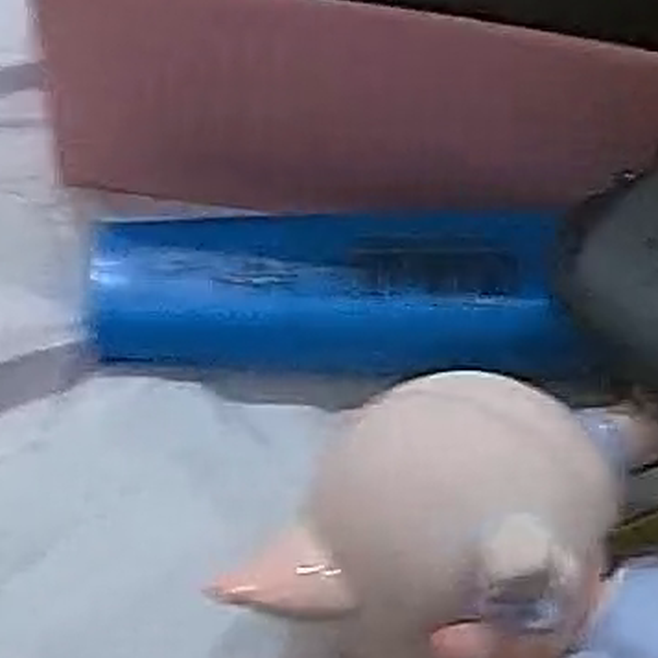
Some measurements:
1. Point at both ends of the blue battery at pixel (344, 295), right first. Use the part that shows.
(603, 290) and (85, 302)
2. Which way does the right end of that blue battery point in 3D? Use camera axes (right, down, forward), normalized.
[1.00, -0.03, 0.05]
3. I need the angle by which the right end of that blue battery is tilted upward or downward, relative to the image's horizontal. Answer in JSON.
{"direction": "up", "degrees": 1}
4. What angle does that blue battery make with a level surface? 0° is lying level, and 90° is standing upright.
3°
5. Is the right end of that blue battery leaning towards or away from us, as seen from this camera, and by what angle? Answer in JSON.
{"direction": "away", "degrees": 4}
